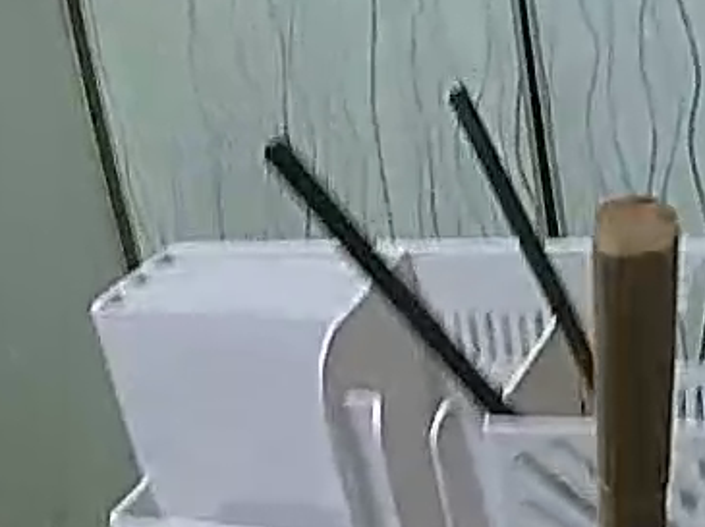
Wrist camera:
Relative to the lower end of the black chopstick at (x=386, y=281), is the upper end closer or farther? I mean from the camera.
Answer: closer
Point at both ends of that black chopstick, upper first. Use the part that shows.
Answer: (x=268, y=142) and (x=507, y=419)
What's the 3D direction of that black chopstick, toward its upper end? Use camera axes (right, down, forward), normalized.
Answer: (-0.65, -0.74, -0.17)
